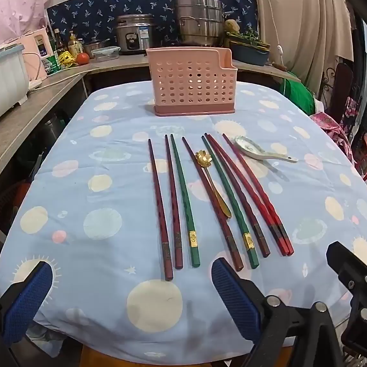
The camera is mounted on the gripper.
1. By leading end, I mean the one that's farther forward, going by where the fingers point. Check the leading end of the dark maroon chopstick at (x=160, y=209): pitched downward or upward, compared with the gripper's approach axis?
up
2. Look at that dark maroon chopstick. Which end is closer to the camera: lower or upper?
lower
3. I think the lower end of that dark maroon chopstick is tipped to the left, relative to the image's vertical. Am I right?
no
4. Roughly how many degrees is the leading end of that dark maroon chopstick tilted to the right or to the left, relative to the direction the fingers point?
1° left
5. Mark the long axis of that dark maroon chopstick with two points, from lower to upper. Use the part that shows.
(x=169, y=280) and (x=149, y=139)
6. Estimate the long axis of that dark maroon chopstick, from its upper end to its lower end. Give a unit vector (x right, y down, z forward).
x=0.20, y=0.69, z=-0.69
